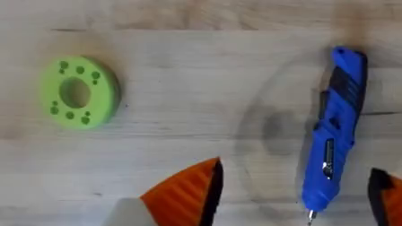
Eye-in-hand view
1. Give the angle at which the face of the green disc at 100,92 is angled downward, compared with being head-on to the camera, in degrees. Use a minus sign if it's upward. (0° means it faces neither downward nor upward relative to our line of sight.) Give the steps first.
Normal (right, down, forward): x=-0.25, y=0.05, z=-0.97
Result: 1
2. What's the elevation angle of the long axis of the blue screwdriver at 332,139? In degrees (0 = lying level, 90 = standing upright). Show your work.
Ends: upper 357,49; lower 308,225
Axis, lower to upper (right, down, forward): x=0.23, y=-0.97, z=-0.06
Up: x=-0.24, y=0.05, z=-0.97
Result: 3 degrees
